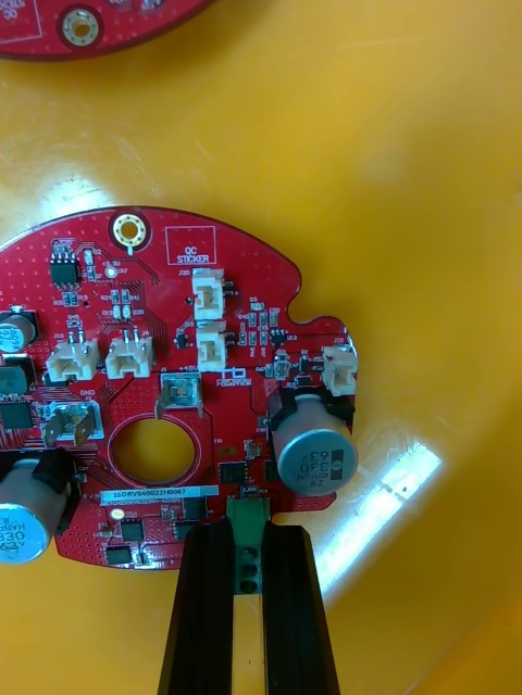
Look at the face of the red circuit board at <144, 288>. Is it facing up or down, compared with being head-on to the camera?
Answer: down
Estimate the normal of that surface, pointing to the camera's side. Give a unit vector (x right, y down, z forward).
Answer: (0.12, 0.33, -0.94)
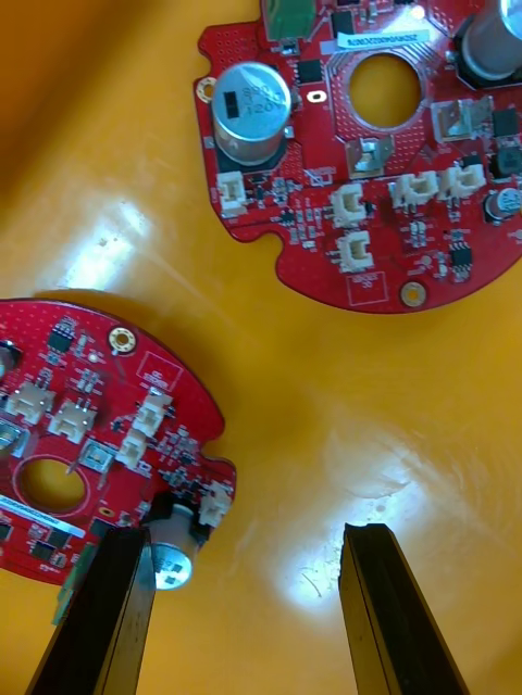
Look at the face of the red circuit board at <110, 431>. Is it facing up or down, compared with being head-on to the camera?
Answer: down
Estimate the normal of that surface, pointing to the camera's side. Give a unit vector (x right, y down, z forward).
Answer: (0.01, 0.37, -0.93)
